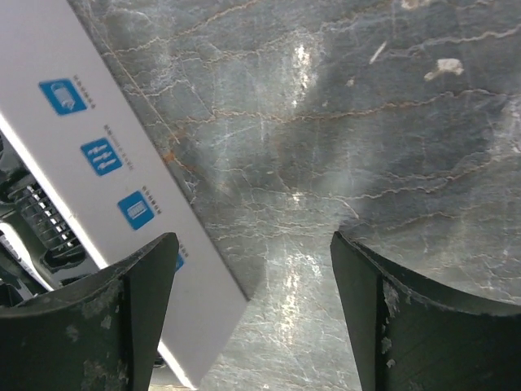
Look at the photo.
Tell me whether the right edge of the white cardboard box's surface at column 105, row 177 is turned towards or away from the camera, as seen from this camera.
away from the camera
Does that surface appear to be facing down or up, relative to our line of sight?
up
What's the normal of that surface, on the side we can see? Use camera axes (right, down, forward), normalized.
[0.79, -0.26, -0.55]
